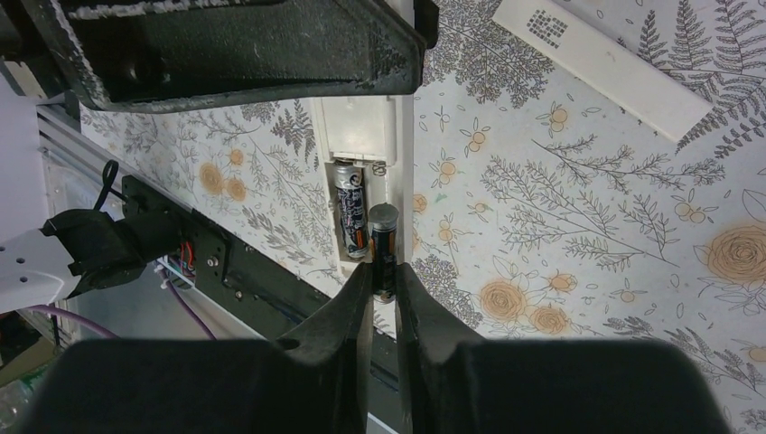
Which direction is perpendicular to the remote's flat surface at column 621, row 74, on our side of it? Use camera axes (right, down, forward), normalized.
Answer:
(-0.45, 0.34, -0.82)
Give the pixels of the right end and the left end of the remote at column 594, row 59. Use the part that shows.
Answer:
column 697, row 123 and column 501, row 2
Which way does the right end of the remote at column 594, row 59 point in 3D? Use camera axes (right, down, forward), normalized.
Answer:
(0.78, 0.60, -0.18)
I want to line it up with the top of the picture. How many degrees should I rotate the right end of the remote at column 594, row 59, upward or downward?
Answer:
Turn it upward by 32 degrees
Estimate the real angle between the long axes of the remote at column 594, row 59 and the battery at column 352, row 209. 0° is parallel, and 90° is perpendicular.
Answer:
67 degrees
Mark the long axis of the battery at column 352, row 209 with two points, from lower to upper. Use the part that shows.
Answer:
column 356, row 258 and column 347, row 159
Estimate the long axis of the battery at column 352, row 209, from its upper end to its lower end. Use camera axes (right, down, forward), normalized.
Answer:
(0.03, 0.80, 0.59)
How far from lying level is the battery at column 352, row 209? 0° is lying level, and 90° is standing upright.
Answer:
15 degrees
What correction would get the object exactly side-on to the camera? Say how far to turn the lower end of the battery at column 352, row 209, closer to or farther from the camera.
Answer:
Turn it closer to the camera by 36 degrees
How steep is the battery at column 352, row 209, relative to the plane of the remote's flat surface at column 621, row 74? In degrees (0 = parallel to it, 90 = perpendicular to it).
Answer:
13 degrees
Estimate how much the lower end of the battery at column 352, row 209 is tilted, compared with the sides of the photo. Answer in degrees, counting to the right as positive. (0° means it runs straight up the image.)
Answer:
5
